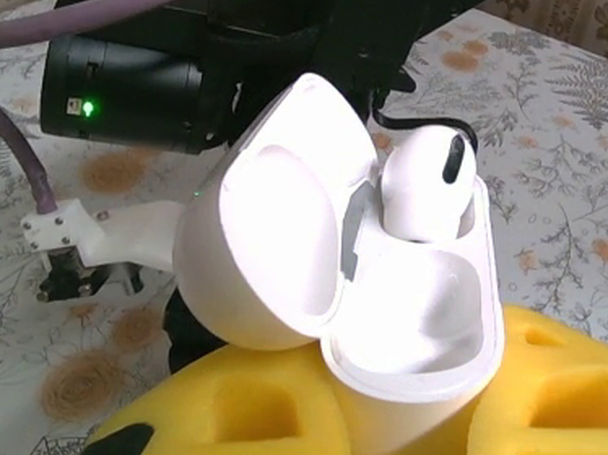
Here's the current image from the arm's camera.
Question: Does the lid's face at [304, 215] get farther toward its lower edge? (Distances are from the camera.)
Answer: no

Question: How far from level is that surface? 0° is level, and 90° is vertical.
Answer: 48 deg

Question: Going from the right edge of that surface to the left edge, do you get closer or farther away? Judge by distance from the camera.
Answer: closer

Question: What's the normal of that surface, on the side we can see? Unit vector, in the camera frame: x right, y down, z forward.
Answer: x=0.78, y=-0.44, z=-0.45

